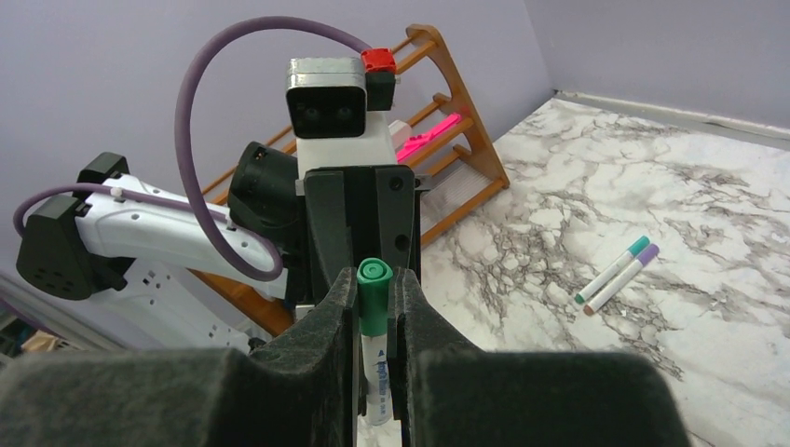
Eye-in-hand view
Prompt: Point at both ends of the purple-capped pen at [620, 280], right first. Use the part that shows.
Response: [657, 246] and [585, 313]

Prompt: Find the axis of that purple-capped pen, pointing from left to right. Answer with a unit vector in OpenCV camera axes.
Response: (0.77, -0.62, 0.13)

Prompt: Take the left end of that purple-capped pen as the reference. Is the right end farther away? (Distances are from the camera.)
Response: Yes.

